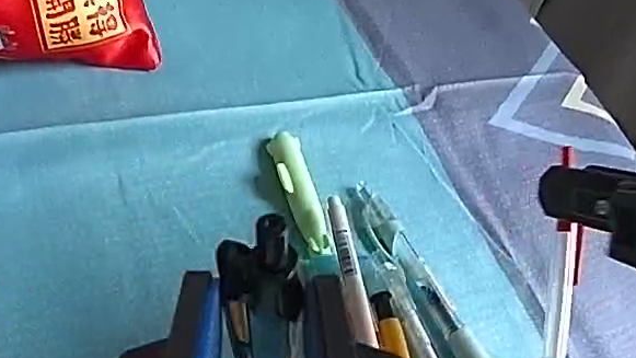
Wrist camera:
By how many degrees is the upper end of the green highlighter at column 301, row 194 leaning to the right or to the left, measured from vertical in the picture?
To the left by 21°
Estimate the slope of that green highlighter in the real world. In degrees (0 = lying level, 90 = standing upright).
3°
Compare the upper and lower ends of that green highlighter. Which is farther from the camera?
The upper end
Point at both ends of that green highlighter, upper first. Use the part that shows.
column 277, row 133 and column 324, row 255
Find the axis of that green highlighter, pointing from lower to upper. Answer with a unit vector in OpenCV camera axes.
x=-0.32, y=-0.80, z=0.51
